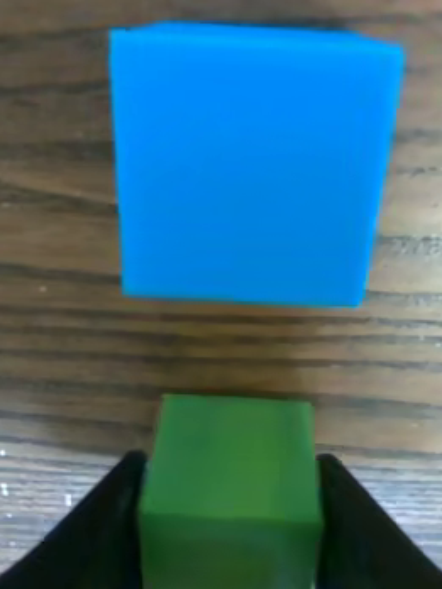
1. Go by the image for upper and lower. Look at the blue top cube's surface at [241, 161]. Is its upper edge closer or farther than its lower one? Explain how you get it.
Normal (right, down, forward): (-0.07, 0.44, -0.90)
Result: Closer.
